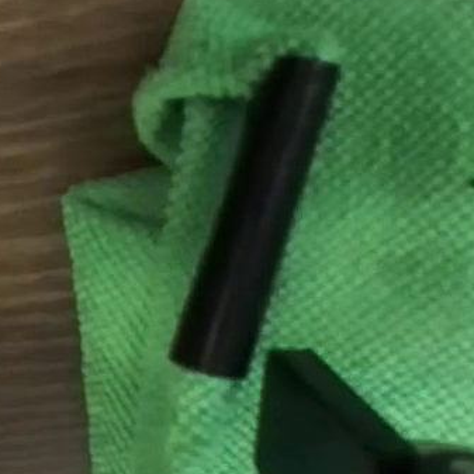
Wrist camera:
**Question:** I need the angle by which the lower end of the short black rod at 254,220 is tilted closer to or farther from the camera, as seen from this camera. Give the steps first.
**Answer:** Ends: lower 203,374; upper 308,57
Axis, upper to lower (right, down, forward): x=-0.29, y=0.96, z=0.02
Result: 0°

